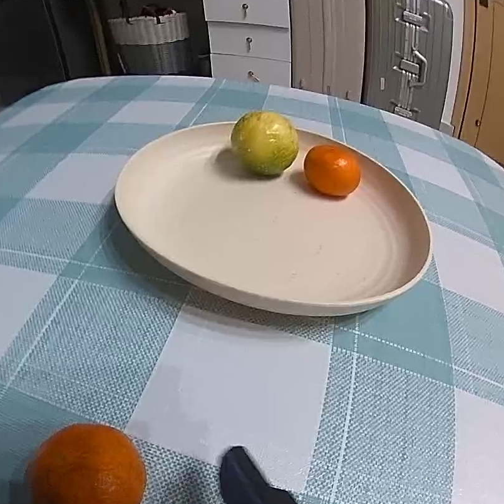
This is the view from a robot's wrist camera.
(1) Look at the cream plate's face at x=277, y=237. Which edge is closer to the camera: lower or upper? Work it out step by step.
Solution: Normal (right, down, forward): (0.10, -0.75, -0.66)
Result: Lower.
